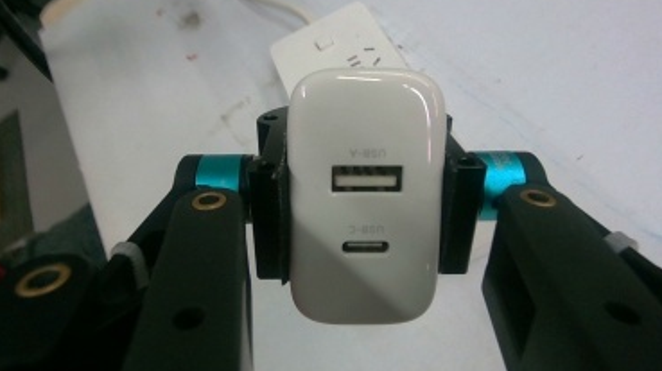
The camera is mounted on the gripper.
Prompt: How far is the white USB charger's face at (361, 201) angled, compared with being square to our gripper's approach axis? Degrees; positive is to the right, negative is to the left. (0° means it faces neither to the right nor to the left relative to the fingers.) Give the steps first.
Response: Normal (right, down, forward): x=-0.01, y=0.22, z=-0.98
Fingers: x=-0.03, y=-0.37, z=0.93
Result: -3

